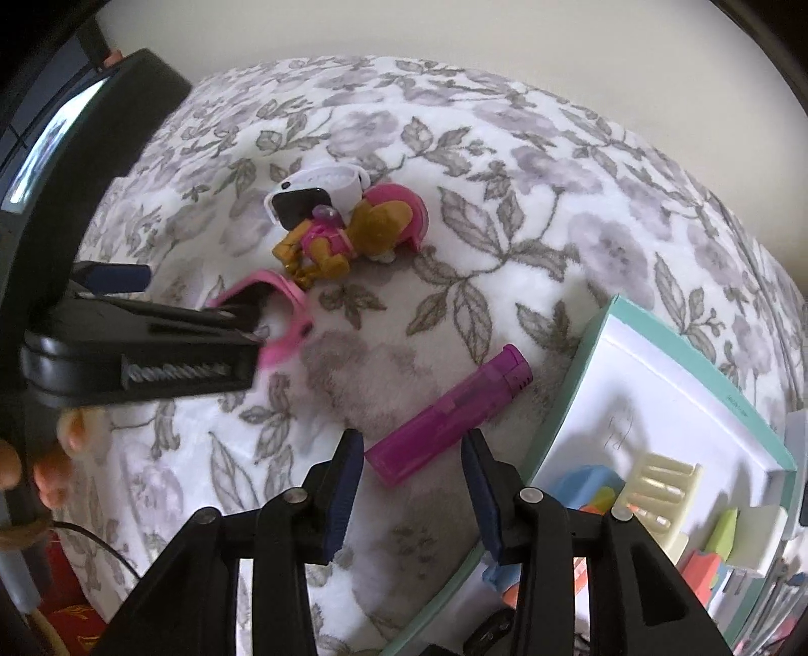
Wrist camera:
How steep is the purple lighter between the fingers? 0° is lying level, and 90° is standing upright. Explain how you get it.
Ends: right <525, 359>; left <375, 471>
Axis, left to right (right, down, forward): x=0.81, y=-0.56, z=0.17
Up: x=-0.08, y=-0.38, z=-0.92
Result: 1°.
